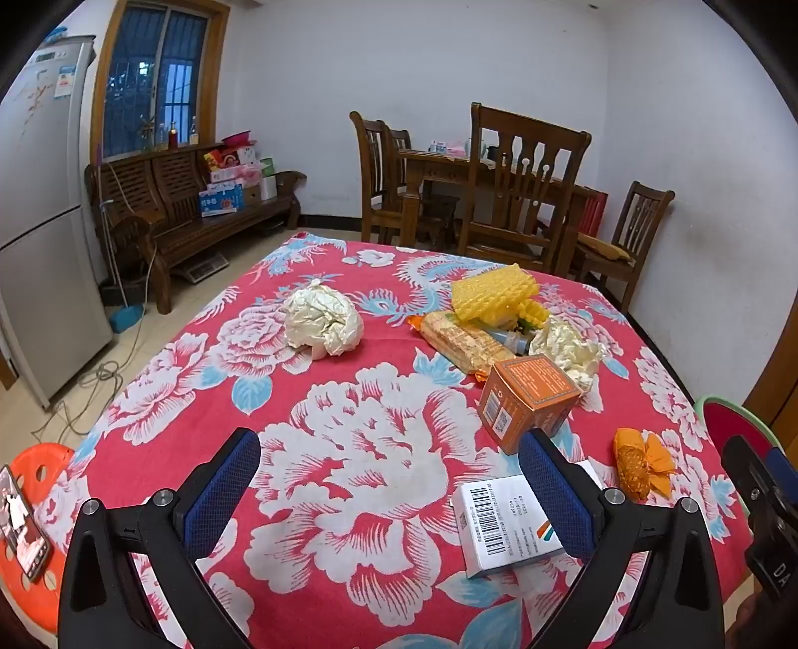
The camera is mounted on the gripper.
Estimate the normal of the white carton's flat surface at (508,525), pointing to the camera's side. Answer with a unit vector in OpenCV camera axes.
[0.09, -0.84, -0.53]
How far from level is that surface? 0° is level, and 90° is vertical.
1°.
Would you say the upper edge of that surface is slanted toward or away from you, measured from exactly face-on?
Away.
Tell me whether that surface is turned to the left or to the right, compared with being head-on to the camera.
Right.
